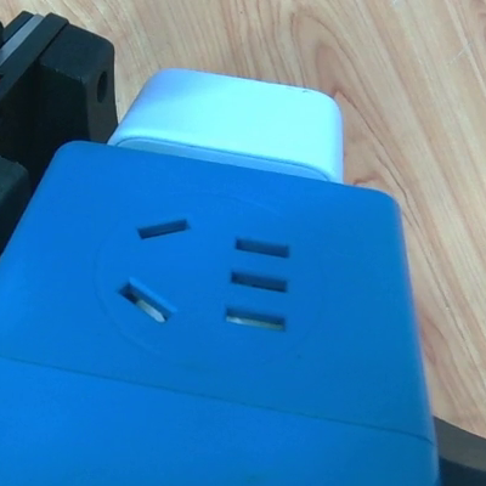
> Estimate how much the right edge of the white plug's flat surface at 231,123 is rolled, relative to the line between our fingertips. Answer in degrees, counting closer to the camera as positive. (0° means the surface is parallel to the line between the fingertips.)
-3
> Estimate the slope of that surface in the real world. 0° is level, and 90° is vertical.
39°
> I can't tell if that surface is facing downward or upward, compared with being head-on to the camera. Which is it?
upward
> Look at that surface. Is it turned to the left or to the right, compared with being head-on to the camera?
to the right
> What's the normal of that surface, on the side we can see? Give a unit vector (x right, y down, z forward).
x=0.16, y=-0.62, z=-0.77
